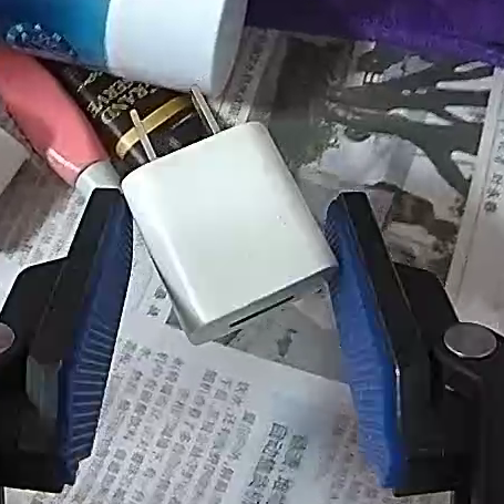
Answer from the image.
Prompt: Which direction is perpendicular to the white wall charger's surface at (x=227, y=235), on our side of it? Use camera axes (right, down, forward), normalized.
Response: (-0.04, -0.17, -0.99)

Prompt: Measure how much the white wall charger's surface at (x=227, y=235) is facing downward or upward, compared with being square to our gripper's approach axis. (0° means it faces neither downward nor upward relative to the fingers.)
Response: 43° upward

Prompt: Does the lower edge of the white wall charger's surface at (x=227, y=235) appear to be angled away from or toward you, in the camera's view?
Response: Toward me

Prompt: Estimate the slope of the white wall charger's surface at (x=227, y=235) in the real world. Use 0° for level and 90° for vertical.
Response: 5°

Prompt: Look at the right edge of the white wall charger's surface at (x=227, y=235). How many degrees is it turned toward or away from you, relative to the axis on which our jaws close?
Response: 4° toward me

